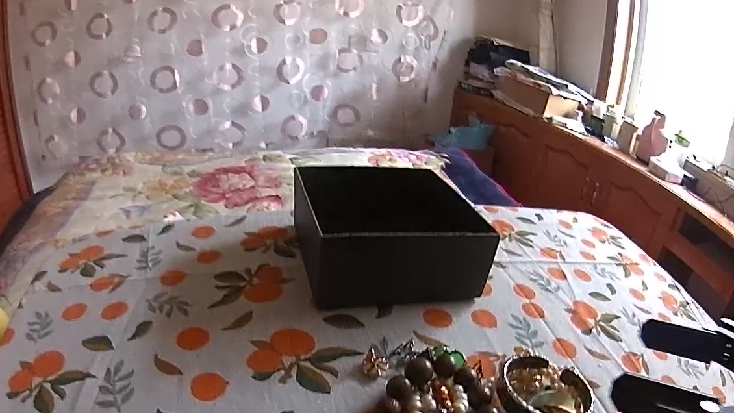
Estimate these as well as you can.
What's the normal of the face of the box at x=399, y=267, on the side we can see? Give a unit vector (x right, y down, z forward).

[0.25, 0.43, -0.87]

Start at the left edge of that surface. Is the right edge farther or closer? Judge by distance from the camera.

farther

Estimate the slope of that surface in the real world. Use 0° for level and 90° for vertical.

90°

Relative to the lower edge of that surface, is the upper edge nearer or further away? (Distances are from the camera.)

nearer

